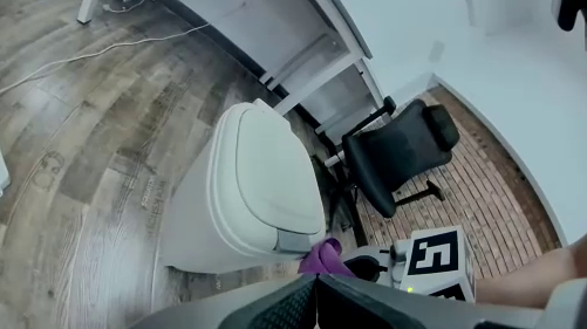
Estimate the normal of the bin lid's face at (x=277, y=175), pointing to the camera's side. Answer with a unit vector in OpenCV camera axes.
x=0.73, y=-0.51, z=-0.46
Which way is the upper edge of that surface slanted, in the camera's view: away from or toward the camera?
away
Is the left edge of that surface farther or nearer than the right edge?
nearer
